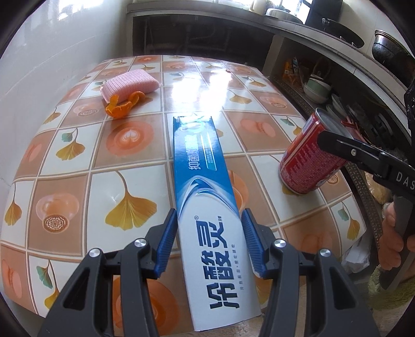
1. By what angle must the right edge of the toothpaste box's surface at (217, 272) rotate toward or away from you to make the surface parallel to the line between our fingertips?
Turn it toward me by 6°
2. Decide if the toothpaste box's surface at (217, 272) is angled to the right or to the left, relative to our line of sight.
Right
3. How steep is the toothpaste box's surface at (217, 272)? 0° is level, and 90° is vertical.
11°
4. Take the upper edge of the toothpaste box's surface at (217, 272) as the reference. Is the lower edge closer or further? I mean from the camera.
Closer
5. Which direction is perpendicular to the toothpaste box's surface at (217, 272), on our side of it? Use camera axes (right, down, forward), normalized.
(0.11, -0.74, -0.67)
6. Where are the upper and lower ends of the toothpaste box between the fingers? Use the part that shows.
(192, 114) and (227, 327)
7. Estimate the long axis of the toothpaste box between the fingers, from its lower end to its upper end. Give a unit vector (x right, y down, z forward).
(-0.15, -0.75, 0.64)
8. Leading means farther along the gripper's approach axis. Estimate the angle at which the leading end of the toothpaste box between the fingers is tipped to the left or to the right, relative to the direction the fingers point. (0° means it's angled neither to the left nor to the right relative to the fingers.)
Left by 10°
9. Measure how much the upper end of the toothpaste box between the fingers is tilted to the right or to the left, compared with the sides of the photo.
Left by 9°
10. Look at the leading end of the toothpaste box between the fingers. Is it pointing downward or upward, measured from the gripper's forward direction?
Up
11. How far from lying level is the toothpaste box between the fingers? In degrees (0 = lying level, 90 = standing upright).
5°
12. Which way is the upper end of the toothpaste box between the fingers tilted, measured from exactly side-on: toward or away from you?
Away
